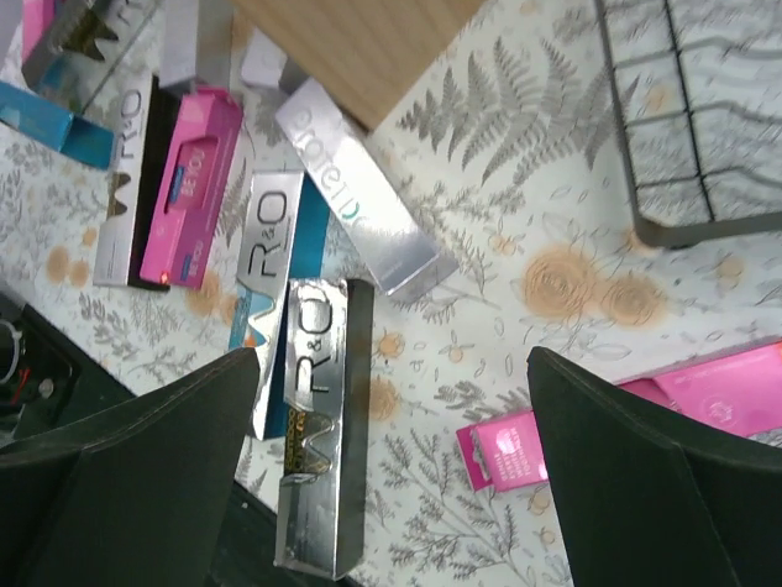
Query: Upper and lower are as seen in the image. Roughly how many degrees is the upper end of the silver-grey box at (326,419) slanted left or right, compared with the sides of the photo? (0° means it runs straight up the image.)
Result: right by 2 degrees
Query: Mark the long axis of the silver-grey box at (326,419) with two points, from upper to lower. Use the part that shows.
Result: (332,279) and (320,579)
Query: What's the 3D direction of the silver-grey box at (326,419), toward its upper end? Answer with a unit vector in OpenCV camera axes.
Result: [0.03, -0.99, 0.11]
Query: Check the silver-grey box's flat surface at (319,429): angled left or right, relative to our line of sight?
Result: left
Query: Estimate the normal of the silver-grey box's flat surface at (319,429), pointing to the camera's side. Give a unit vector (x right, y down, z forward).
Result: [-0.41, -0.13, -0.90]
